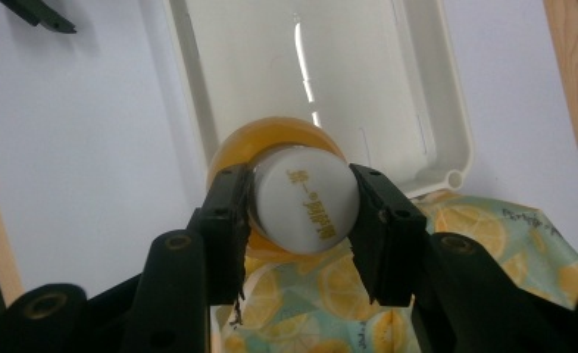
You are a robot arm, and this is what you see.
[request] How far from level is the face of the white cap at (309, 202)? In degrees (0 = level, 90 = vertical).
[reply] 6 degrees
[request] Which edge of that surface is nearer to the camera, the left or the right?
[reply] The left edge
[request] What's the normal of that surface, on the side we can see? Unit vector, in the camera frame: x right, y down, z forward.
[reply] [0.16, -0.05, -0.99]
